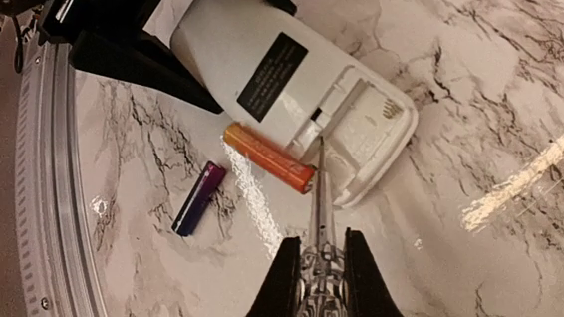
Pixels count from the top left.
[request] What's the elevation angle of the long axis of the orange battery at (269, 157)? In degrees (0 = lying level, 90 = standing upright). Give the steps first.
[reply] Ends: right (313, 183); left (225, 129)
Axis, left to right (right, down, forward): x=0.80, y=0.49, z=-0.34
Up: x=-0.43, y=-0.23, z=-0.88
Result: 9 degrees
